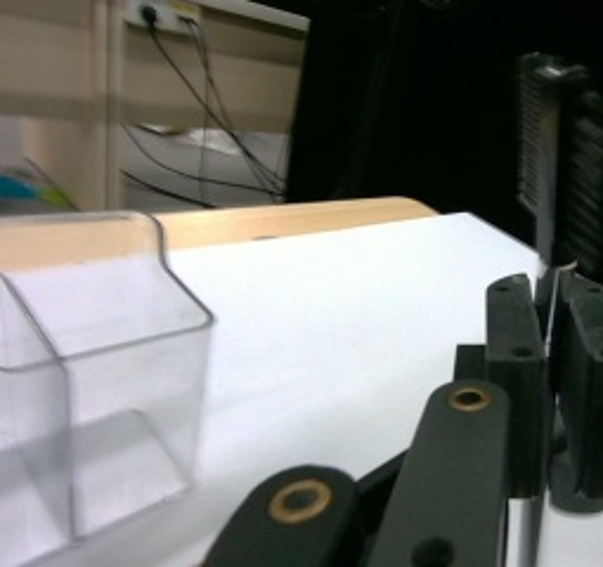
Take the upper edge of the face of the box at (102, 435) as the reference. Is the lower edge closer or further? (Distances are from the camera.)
Further

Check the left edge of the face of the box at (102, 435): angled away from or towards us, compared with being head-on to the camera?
Towards

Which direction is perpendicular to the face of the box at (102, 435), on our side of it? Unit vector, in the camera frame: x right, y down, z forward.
x=0.53, y=0.52, z=-0.67

